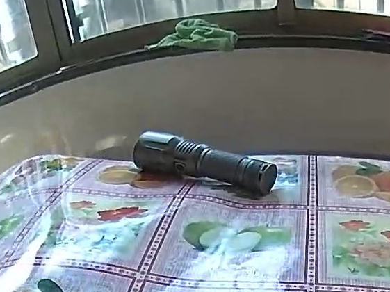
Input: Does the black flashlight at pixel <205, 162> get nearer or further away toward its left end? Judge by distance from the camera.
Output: further away
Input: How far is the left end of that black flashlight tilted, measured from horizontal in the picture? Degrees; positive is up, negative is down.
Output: 13
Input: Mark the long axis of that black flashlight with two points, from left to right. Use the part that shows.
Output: <134, 148> and <275, 181>
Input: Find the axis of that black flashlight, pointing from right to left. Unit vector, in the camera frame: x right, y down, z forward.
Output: (-0.84, -0.21, 0.50)
